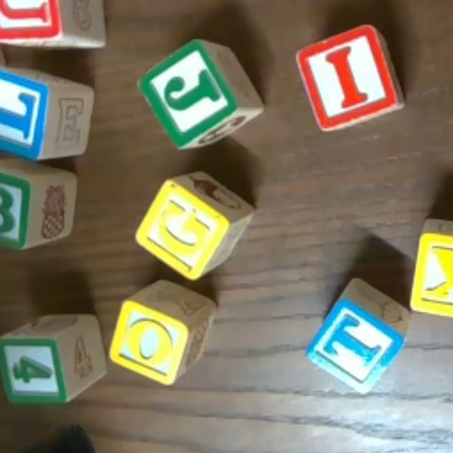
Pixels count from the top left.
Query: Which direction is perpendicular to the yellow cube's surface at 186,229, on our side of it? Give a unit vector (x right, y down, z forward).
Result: [-0.36, 0.20, -0.91]
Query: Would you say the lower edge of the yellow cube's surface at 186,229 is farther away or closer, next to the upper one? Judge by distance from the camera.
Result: farther away
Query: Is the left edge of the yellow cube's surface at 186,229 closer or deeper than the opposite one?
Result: deeper
